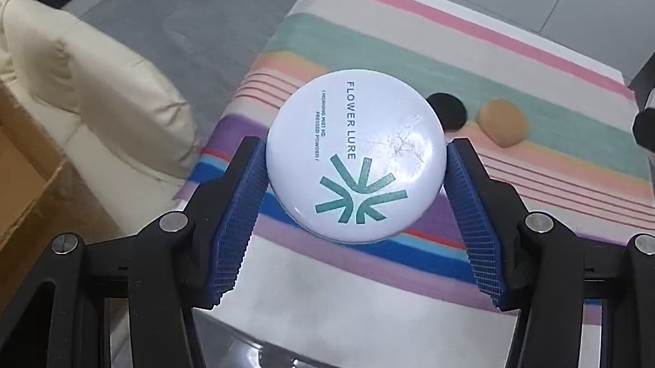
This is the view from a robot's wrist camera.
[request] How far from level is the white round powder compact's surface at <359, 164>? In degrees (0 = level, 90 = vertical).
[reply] 20 degrees
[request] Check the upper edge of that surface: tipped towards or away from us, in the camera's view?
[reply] away from us
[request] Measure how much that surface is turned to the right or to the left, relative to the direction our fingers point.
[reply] to the left by 2 degrees
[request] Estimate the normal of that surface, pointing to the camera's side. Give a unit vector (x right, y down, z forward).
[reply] (-0.07, -0.15, -0.99)
